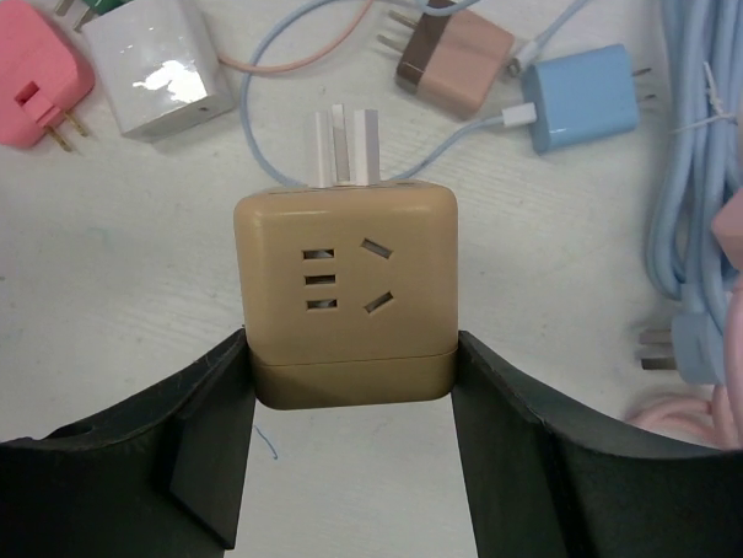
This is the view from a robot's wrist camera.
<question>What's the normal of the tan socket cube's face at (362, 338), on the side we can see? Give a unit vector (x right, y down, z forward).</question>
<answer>(0.07, 0.23, -0.97)</answer>
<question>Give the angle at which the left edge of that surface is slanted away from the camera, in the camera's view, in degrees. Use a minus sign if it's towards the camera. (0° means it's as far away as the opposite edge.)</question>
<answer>-3</answer>
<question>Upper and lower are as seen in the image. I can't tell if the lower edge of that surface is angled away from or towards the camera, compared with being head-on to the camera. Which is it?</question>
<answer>Away.</answer>
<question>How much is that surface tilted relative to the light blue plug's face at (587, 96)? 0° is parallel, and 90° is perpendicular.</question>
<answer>10 degrees.</answer>
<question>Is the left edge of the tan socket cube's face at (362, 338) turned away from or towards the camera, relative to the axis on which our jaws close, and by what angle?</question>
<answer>Towards by 3 degrees.</answer>
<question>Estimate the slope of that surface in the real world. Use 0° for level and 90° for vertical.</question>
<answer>10 degrees.</answer>
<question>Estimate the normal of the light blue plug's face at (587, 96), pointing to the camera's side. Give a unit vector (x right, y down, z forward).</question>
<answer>(-0.03, 0.09, -1.00)</answer>
